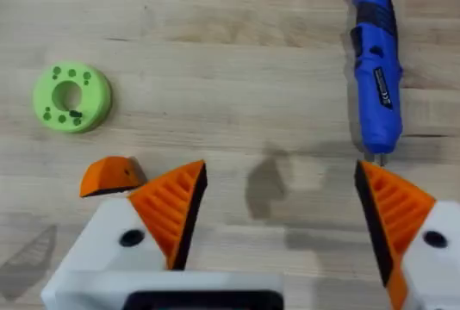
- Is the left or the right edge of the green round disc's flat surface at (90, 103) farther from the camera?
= left
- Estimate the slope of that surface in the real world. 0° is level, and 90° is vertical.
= 0 deg
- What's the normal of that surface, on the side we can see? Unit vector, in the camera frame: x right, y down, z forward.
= [-0.18, -0.04, -0.98]
